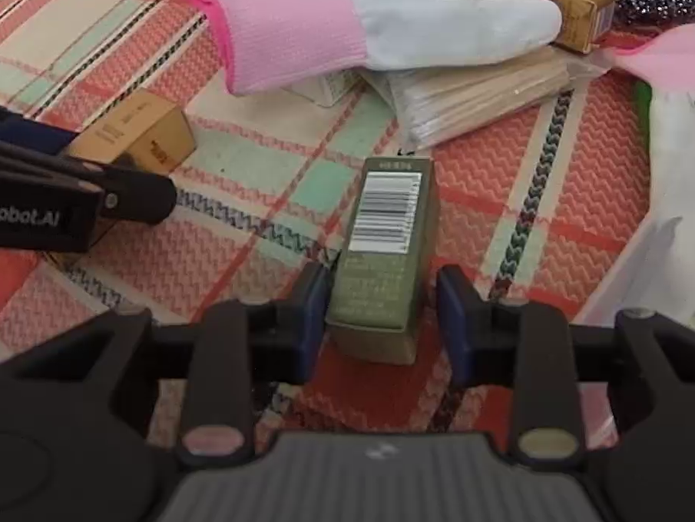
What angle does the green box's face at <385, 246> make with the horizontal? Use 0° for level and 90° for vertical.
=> 2°
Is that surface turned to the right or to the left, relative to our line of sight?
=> Left
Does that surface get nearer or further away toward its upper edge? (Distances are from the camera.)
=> Further away
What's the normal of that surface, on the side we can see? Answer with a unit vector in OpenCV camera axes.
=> [-0.17, -0.57, -0.81]
